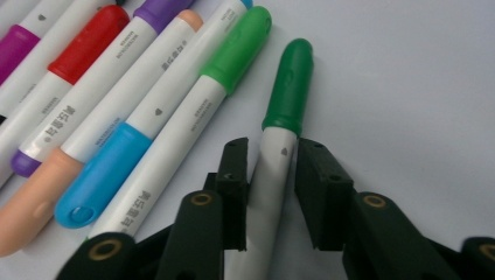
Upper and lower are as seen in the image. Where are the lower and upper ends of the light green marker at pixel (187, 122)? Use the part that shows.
(104, 244) and (265, 10)
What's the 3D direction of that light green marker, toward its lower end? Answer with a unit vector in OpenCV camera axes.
(-0.52, 0.83, -0.20)
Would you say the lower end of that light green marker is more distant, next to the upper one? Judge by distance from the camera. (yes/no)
No
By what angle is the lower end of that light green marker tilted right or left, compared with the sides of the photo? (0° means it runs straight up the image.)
35 deg left
